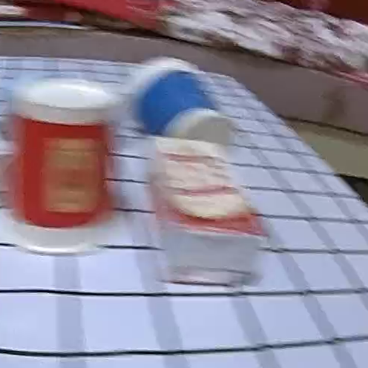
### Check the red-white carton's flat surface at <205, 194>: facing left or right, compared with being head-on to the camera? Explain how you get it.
Normal (right, down, forward): x=0.18, y=-0.86, z=-0.48
Result: Right.

